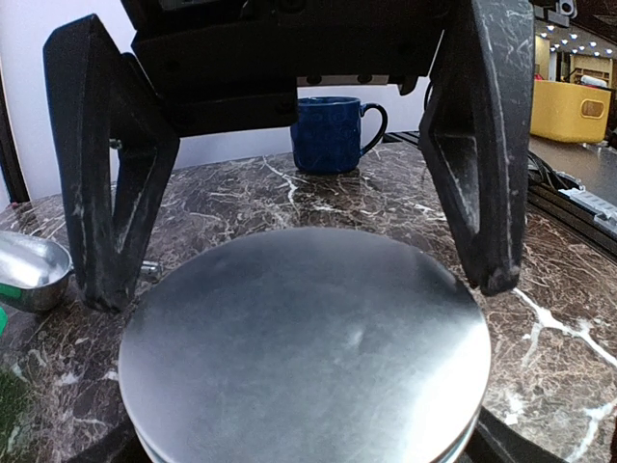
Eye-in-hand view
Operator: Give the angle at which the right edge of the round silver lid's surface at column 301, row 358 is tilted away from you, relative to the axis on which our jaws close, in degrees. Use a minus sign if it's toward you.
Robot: -2
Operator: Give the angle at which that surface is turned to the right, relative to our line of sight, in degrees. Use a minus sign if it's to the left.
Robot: -4
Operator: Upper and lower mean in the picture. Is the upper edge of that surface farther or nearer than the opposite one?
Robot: farther
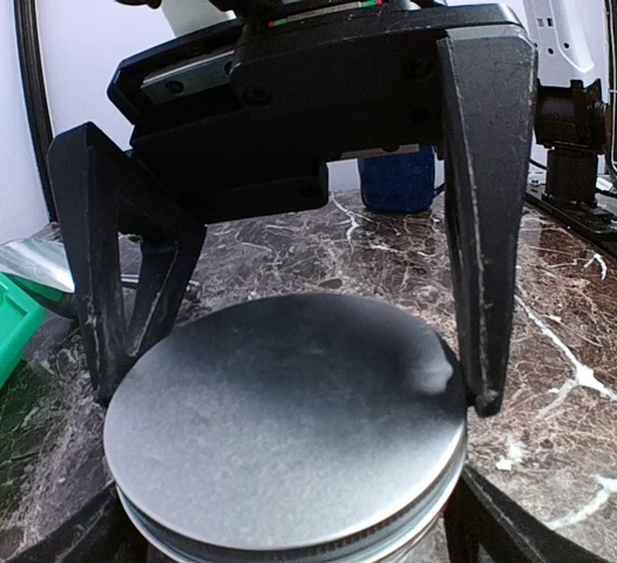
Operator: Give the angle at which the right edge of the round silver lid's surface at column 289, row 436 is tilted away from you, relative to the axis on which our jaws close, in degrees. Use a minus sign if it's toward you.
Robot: -6
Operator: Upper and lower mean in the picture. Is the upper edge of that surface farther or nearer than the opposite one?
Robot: farther
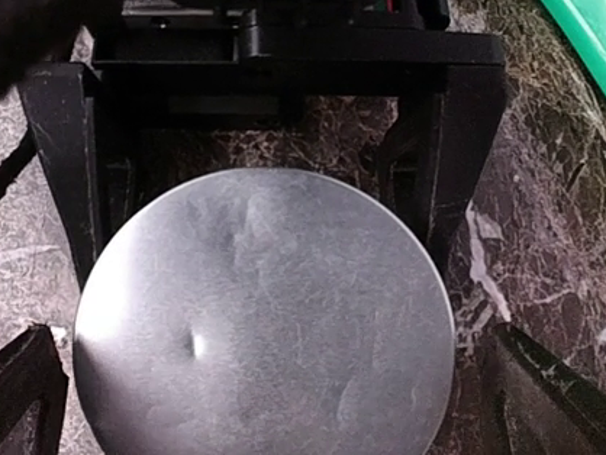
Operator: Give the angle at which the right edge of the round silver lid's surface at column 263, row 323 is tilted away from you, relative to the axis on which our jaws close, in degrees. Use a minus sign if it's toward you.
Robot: 1
